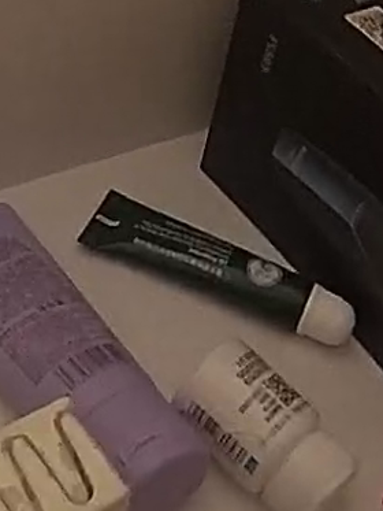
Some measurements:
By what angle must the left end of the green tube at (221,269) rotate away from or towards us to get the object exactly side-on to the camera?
turn it towards us by 8 degrees
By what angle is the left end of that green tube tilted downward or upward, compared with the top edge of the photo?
upward by 24 degrees
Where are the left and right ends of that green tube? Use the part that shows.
(87,213) and (353,330)
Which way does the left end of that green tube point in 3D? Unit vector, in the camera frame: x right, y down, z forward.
x=-0.91, y=-0.38, z=0.16
